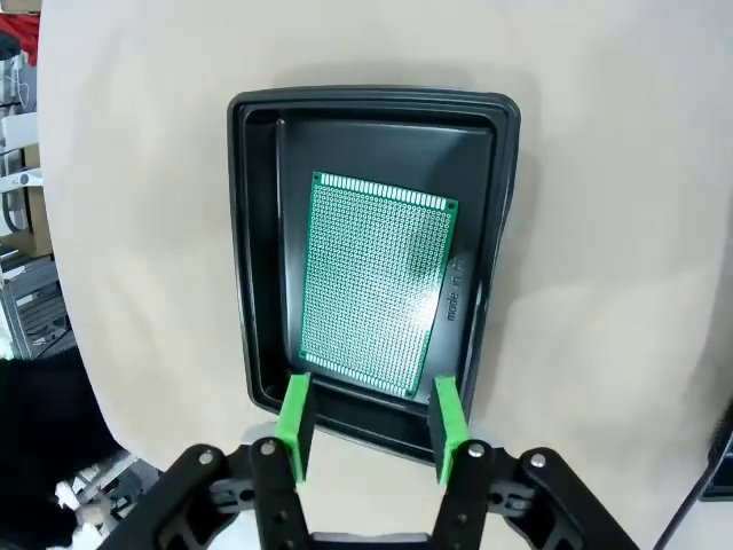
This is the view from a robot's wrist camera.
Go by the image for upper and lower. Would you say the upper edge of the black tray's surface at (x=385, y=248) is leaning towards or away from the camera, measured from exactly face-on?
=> towards
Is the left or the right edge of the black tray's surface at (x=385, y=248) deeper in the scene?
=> left
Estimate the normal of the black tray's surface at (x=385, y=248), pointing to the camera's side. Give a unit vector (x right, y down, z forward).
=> (-0.38, 0.32, -0.87)
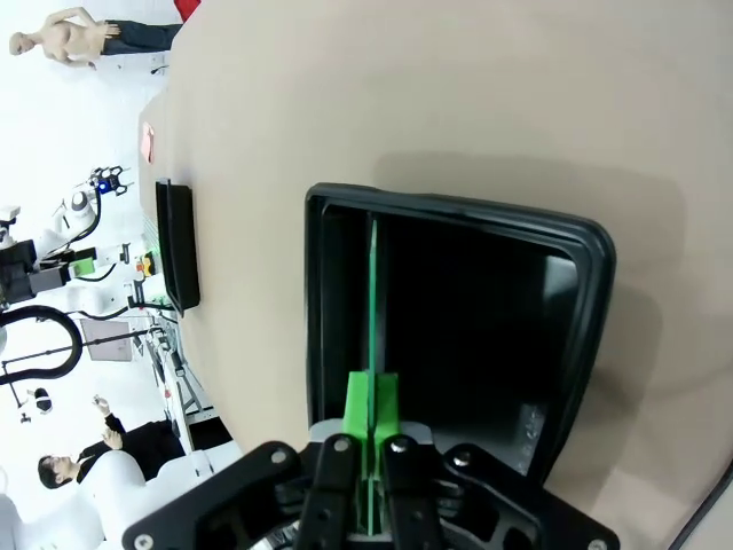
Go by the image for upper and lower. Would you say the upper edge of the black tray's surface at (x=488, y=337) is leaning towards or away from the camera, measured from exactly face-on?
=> towards
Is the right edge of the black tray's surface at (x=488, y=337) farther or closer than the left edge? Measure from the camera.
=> closer
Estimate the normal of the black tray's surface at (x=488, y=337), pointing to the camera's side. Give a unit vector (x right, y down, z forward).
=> (-0.79, 0.14, -0.60)
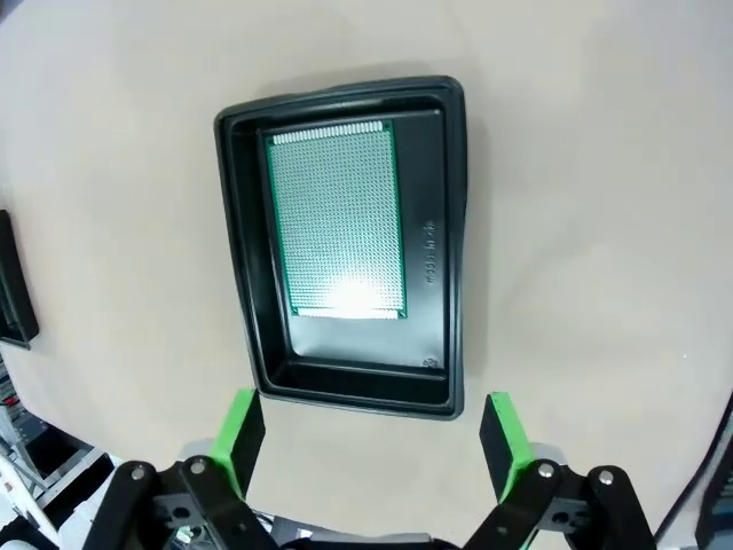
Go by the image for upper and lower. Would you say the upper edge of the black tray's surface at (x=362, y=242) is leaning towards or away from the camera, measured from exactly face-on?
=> towards
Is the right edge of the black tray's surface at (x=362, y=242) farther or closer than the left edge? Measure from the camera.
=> closer
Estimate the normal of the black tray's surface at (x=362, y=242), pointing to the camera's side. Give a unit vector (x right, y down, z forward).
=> (-0.27, 0.32, -0.91)
